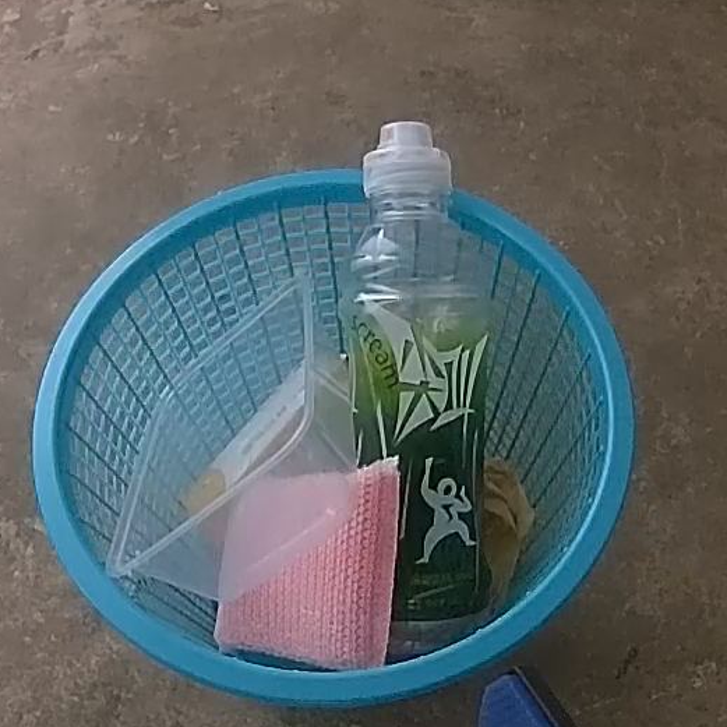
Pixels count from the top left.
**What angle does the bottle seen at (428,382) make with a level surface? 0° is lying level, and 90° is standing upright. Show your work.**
Ends: upper (392,122); lower (446,645)
Axis, lower to upper (right, down, forward): [-0.10, -0.99, 0.09]
Up: [-0.03, -0.55, -0.84]
Result: 28°.

